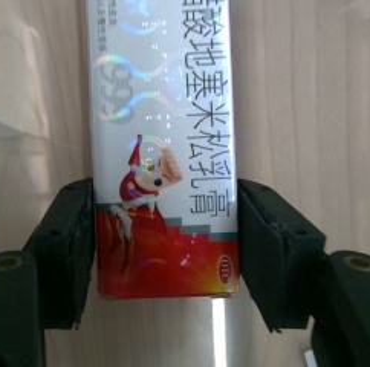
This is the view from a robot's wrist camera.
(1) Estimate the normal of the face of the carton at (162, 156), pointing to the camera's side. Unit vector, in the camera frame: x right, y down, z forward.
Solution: (0.09, 0.05, -0.99)
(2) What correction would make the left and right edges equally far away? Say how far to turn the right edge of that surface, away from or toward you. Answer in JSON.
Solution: {"turn": "toward", "degrees": 2}
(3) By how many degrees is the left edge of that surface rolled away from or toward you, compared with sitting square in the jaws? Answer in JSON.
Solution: {"direction": "away", "degrees": 3}
